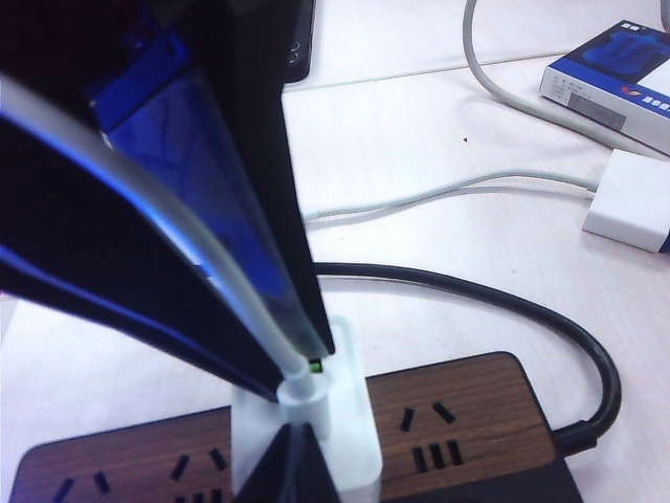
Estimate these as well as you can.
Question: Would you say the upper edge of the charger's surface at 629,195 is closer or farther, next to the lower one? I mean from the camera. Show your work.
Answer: Normal (right, down, forward): (-0.12, -0.62, -0.78)
Result: Farther

